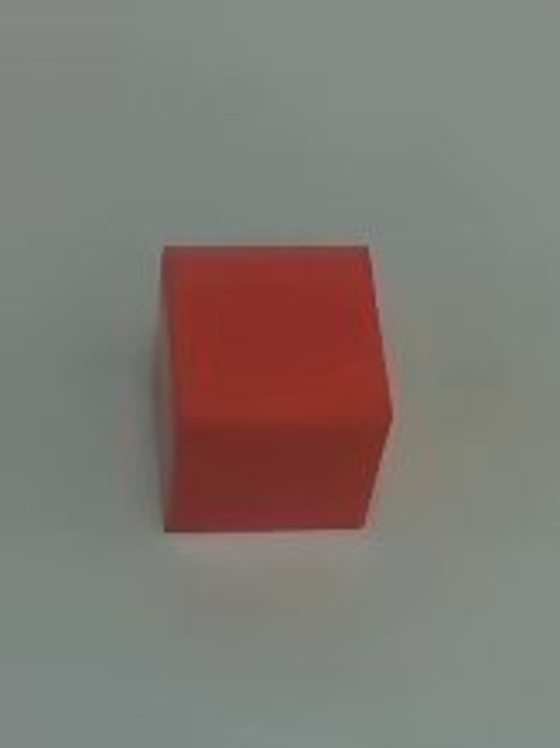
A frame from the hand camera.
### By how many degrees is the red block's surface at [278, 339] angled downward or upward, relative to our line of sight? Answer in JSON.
{"direction": "up", "degrees": 37}

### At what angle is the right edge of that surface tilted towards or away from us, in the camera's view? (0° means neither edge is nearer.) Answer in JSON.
{"direction": "away", "degrees": 6}

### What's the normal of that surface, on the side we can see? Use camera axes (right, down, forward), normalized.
x=0.08, y=-0.59, z=-0.80

